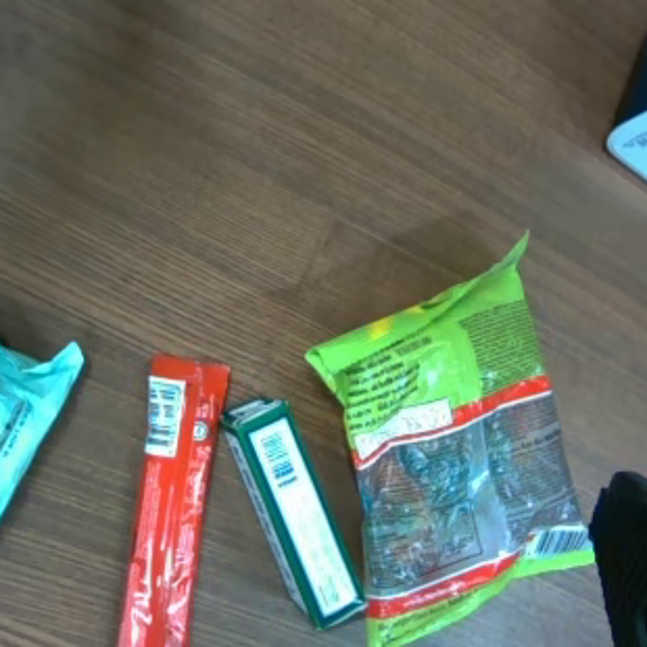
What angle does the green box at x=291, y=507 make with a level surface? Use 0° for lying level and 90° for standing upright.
3°.
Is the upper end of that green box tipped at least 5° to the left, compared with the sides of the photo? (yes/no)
Yes.
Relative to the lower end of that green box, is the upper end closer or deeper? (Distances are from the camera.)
Closer.
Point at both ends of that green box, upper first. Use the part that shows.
x=247, y=402 and x=340, y=622
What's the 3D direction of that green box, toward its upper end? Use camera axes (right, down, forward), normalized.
x=-0.39, y=-0.92, z=-0.08
